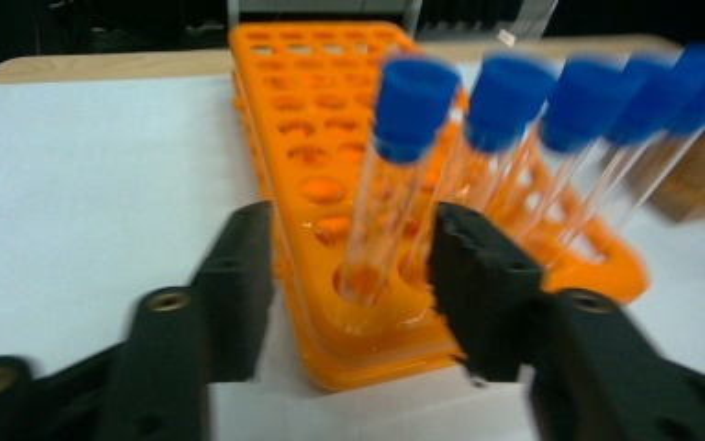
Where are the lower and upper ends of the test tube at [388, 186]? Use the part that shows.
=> [352, 303] and [425, 59]
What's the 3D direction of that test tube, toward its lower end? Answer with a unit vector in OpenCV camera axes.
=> [-0.16, 0.70, 0.70]
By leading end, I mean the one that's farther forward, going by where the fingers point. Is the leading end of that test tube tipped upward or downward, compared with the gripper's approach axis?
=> Down
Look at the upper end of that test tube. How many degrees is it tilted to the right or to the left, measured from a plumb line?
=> 0°
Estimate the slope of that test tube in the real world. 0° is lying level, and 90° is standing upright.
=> 89°
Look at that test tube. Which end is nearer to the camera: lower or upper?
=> Upper
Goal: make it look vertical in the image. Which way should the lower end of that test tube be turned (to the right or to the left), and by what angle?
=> Turn it right by 17°
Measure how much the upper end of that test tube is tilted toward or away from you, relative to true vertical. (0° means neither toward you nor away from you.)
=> Toward by 1°
